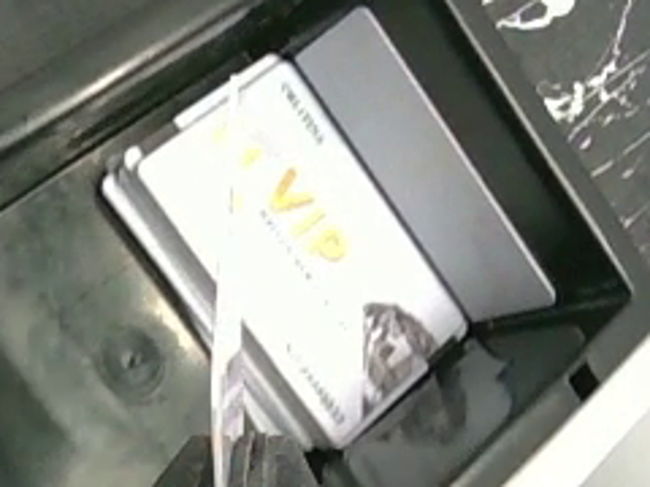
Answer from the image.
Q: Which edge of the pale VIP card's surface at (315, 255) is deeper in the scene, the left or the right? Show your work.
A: Normal (right, down, forward): [0.45, -0.18, -0.88]
Result: right
